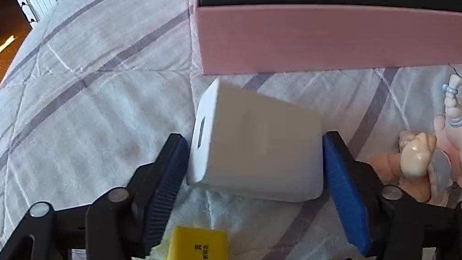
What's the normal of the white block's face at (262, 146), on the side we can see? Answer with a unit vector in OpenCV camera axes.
x=0.40, y=-0.23, z=-0.89
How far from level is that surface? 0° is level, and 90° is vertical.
26 deg.
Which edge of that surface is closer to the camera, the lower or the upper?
Lower.
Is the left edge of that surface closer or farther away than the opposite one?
Closer.
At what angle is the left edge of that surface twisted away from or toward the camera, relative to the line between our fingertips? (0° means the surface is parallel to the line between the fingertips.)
26 deg toward.
